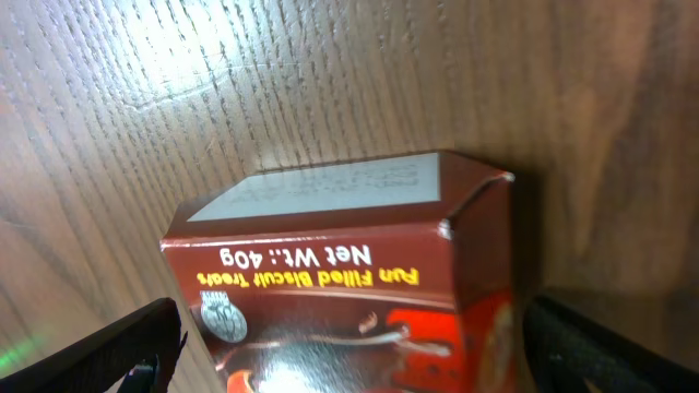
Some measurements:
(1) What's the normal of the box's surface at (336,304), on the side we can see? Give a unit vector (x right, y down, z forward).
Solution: (-0.24, 0.37, -0.90)
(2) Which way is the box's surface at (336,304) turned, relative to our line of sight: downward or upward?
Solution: downward
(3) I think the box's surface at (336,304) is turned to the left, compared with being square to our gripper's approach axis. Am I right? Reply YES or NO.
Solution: YES
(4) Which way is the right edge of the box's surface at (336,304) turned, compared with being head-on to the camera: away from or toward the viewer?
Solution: toward the viewer
